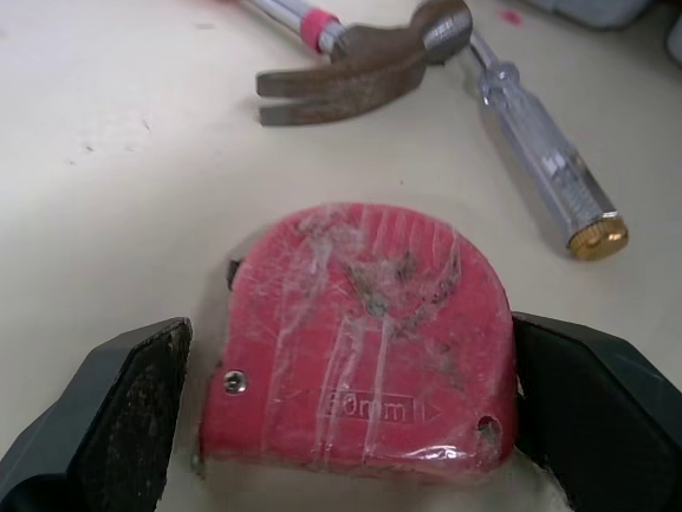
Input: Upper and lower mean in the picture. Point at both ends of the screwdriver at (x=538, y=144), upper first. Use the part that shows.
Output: (x=467, y=36) and (x=610, y=253)
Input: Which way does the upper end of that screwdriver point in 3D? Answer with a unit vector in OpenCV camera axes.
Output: (-0.21, -0.80, 0.57)
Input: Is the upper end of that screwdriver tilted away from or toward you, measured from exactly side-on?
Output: Away
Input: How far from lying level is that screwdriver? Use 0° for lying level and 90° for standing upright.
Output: 3 degrees
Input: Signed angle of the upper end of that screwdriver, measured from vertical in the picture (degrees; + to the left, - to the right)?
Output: 33
